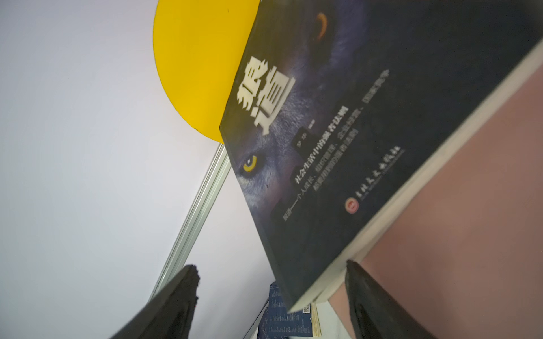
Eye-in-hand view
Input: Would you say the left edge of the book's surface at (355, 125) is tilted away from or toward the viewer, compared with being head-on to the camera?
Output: Away
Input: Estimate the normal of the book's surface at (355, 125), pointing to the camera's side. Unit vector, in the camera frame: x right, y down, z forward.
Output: x=-0.77, y=-0.15, z=-0.62
